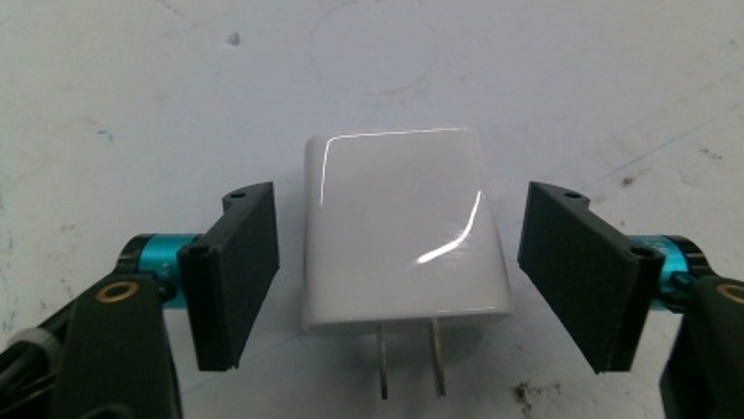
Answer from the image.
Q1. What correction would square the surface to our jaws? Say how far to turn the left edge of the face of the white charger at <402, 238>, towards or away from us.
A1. Turn it 2 deg towards us.

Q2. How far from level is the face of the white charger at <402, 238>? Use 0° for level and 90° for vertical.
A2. 2 deg.

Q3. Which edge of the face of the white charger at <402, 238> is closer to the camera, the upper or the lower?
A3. Lower.

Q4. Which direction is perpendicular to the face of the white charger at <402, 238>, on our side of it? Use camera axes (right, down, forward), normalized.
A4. (-0.02, -0.39, -0.92)

